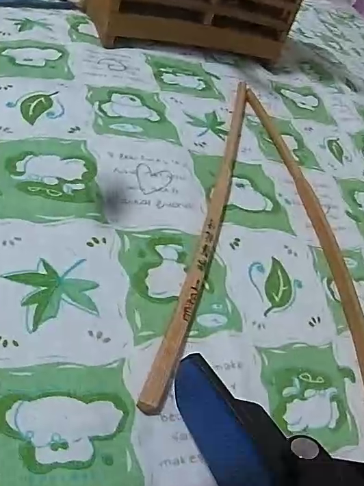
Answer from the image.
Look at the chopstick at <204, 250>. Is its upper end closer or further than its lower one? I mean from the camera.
further
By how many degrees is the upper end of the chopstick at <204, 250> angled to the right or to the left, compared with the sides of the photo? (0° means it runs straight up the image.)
right by 17 deg
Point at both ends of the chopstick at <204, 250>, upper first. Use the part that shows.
<243, 82> and <144, 413>
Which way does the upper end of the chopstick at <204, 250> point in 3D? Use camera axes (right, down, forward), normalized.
x=0.25, y=-0.69, z=0.68
